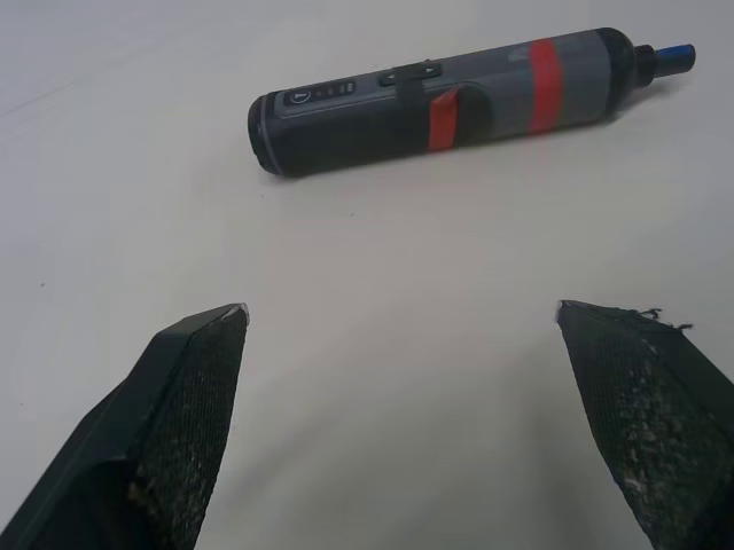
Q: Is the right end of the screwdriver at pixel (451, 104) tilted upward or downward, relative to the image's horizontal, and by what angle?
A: 12° upward
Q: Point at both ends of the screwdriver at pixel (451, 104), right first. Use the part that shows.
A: (695, 55) and (252, 145)
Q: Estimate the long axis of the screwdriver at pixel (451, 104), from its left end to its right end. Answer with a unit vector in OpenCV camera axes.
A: [0.98, -0.15, -0.16]
